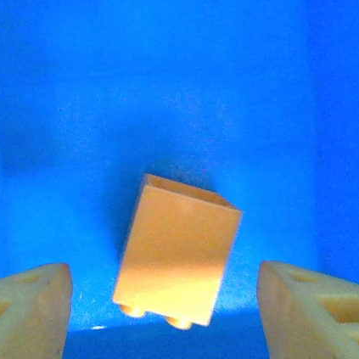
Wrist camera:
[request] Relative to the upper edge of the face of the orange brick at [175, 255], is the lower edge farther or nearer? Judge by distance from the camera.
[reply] Farther
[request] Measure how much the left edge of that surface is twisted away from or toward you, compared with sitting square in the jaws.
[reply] 4 deg toward
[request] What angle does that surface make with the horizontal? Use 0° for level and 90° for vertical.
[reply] 1 deg
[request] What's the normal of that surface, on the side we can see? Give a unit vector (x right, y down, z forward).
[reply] [0.12, 0.12, -0.99]
